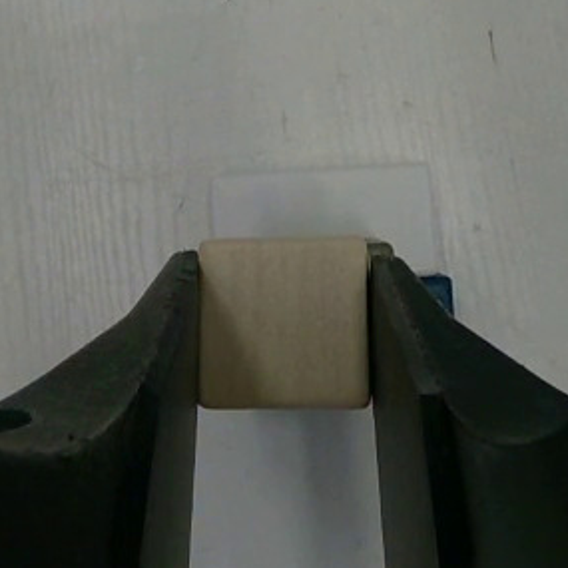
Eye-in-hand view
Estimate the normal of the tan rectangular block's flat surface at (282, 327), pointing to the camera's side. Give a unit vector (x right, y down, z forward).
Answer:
[-0.01, 0.02, -1.00]
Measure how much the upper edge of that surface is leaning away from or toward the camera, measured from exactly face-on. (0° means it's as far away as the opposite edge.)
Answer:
Toward the camera by 4 degrees
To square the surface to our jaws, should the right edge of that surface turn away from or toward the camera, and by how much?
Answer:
Turn it toward the camera by 1 degree
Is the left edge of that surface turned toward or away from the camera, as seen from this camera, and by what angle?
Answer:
Away from the camera by 1 degree
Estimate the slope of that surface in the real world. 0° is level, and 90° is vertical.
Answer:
4 degrees
